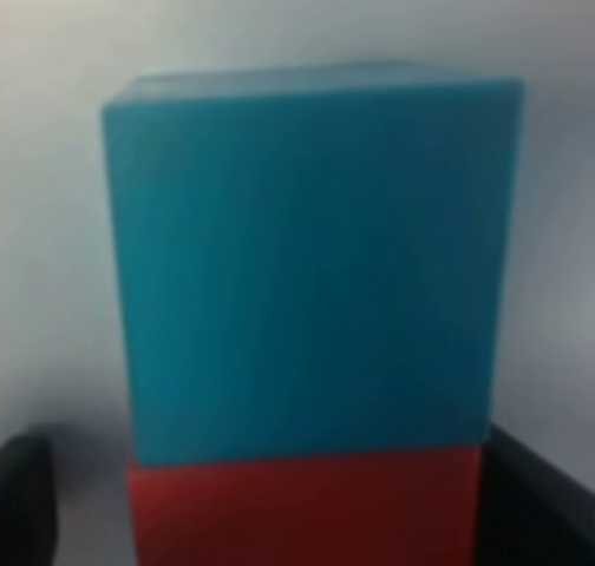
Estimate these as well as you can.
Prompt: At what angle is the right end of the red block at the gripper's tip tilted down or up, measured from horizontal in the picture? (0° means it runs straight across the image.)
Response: 1° up

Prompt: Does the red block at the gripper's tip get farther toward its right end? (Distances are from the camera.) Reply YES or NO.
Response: YES

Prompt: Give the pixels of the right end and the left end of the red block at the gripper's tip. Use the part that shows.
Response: (487, 508) and (128, 514)

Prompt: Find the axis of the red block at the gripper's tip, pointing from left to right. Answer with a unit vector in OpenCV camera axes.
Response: [0.99, 0.00, 0.16]

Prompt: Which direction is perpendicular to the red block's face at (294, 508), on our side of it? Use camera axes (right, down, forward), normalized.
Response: [0.14, 0.39, -0.91]

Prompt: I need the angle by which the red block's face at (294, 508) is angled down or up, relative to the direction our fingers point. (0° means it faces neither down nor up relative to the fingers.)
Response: 0°

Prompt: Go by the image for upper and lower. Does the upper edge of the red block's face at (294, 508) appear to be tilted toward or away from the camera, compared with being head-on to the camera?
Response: toward

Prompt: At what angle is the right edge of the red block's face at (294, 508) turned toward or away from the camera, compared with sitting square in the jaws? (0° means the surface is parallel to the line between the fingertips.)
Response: 0°

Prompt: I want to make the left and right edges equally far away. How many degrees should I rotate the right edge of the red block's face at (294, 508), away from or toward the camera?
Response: turn it 9° toward the camera

